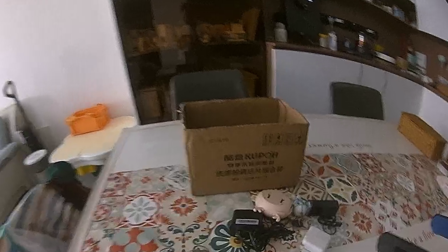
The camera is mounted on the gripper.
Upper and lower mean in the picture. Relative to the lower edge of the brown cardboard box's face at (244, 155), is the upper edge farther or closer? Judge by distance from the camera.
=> closer
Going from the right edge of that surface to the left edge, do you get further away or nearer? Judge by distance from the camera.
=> nearer
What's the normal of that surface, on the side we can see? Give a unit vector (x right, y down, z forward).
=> (0.15, 0.43, -0.89)
